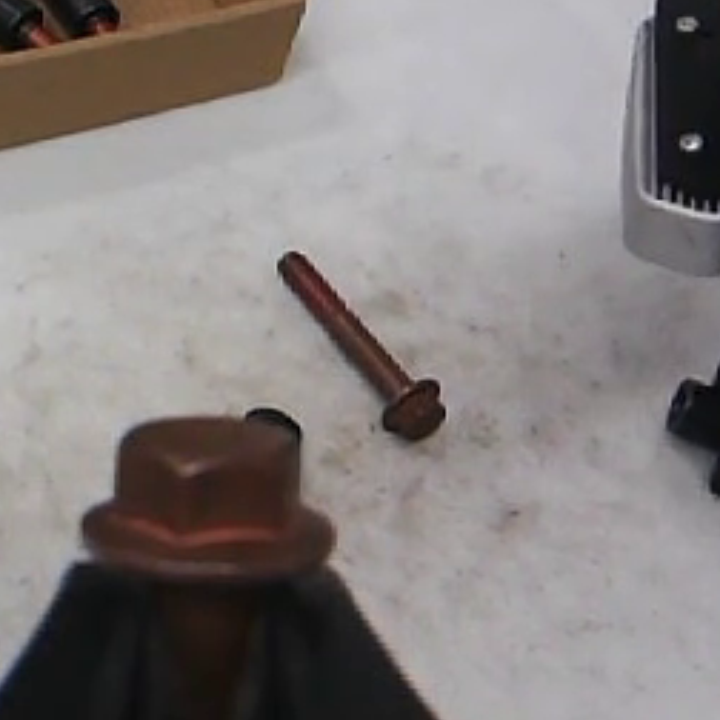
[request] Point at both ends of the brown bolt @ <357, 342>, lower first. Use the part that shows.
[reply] <434, 431> and <282, 256>
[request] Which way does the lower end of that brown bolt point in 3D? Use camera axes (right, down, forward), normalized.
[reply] [0.57, 0.67, -0.48]
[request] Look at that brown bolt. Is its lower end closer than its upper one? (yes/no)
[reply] yes
